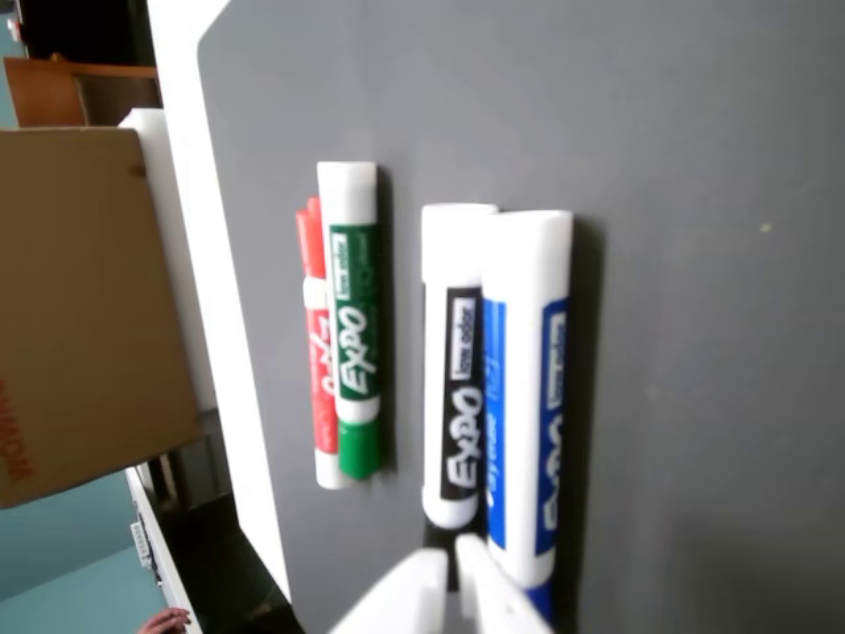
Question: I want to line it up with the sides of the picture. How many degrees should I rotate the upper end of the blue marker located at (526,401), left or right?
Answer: turn it left by 2 degrees

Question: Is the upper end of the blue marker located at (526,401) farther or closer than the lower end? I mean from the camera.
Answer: closer

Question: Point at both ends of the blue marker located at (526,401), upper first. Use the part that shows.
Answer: (532,211) and (520,619)

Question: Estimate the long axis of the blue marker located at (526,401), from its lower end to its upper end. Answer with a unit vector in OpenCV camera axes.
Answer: x=-0.04, y=-0.96, z=-0.29

